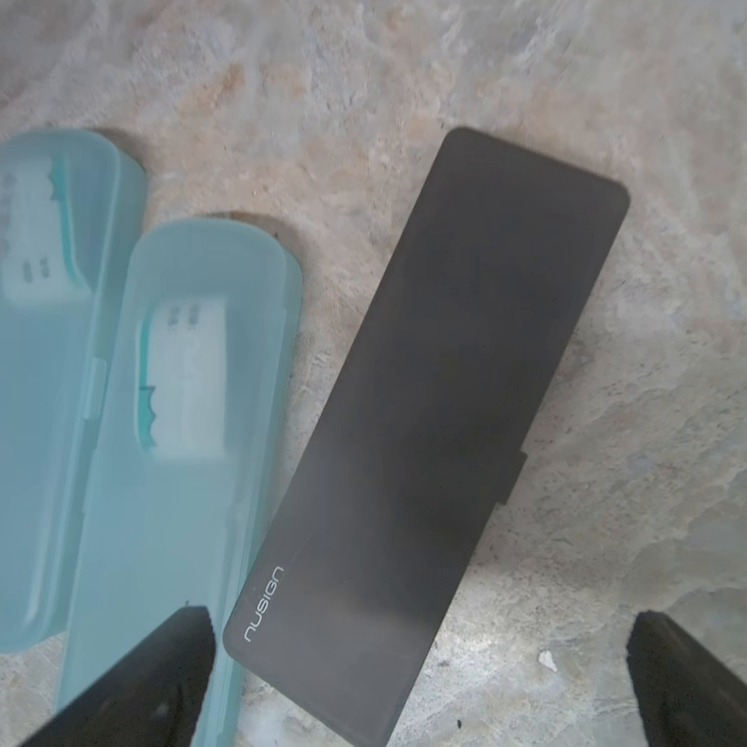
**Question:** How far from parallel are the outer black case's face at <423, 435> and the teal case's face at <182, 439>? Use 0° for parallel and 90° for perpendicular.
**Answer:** 2 degrees.

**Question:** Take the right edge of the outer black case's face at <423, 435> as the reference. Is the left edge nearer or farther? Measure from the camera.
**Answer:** Farther.

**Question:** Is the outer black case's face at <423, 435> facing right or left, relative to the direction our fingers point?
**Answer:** Left.

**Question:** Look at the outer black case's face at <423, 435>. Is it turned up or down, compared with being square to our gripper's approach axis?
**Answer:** Up.

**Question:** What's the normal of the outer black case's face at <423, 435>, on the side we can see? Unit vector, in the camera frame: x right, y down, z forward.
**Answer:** x=-0.27, y=-0.06, z=-0.96

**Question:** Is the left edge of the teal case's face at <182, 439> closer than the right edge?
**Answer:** No.

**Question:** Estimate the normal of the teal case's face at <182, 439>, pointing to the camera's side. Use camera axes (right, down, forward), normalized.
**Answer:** x=-0.26, y=-0.09, z=-0.96

